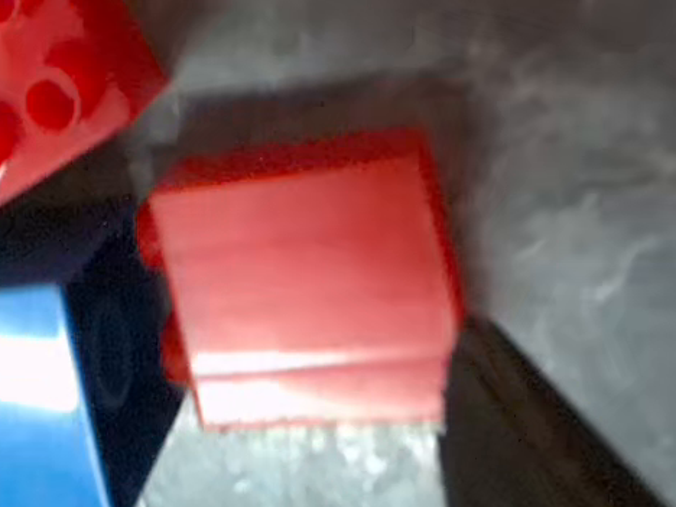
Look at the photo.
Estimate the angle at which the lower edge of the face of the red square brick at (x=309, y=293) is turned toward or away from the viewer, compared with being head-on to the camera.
Away by 24 degrees
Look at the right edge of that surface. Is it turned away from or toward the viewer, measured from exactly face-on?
Toward
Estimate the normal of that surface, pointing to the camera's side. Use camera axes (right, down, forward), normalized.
[-0.14, 0.38, -0.92]
